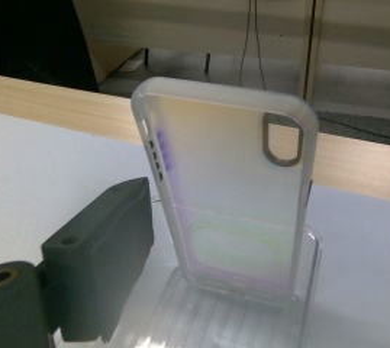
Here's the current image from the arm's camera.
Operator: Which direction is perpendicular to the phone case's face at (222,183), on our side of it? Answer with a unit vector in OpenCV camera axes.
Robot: (-0.33, 0.69, -0.64)
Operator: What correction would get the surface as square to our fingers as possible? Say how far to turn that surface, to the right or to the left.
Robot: Turn it to the right by 14°.
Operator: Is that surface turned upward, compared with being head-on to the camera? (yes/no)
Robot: No.
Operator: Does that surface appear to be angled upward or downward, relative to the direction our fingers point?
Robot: Downward.
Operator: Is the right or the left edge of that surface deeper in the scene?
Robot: The left edge.
